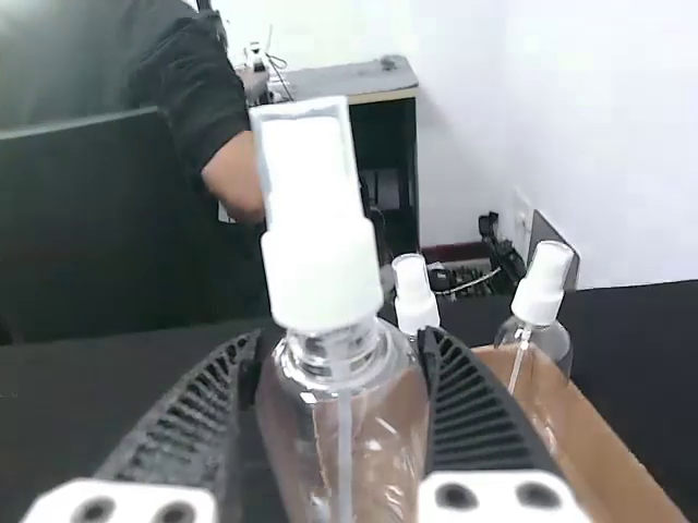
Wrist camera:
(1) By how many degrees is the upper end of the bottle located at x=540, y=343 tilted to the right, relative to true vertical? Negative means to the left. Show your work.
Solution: Ends: upper x=538, y=241; lower x=542, y=451
Axis, lower to upper (right, down, forward): [-0.21, -0.82, -0.53]
Up: [-0.14, -0.84, -0.53]
Result: -4
